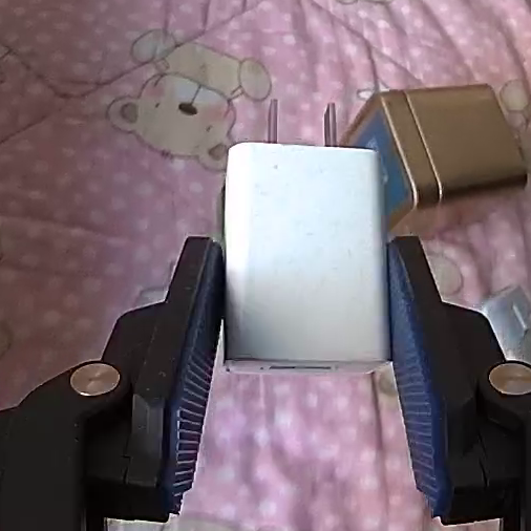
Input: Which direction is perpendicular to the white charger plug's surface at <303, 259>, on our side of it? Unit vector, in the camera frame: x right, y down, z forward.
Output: (0.04, -0.23, -0.97)
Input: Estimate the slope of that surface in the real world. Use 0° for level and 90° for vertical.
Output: 12 deg.
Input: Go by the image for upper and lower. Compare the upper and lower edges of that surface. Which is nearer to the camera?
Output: Lower.
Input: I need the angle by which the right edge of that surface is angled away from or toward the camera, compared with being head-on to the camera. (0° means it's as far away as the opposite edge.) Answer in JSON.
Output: {"direction": "away", "degrees": 5}
